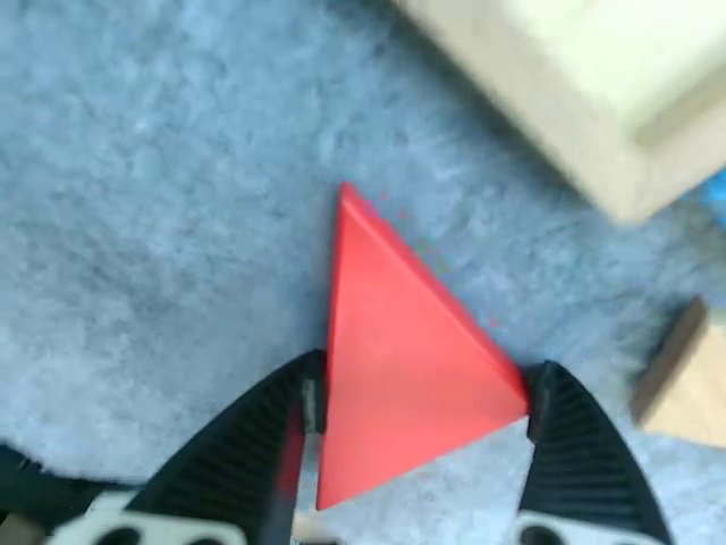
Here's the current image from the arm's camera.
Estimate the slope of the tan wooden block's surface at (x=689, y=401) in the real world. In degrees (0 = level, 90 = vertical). 3°.
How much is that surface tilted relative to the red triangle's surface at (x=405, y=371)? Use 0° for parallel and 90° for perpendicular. 6°.
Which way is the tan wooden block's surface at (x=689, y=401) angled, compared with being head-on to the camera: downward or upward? Down.
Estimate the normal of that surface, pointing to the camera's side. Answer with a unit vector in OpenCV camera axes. [-0.16, 0.56, -0.81]
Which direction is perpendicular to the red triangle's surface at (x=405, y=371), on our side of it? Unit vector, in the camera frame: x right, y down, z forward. [-0.07, 0.50, -0.86]
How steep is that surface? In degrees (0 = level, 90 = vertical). 6°.
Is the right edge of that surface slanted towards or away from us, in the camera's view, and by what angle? 0°.
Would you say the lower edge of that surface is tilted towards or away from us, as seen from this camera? Away.
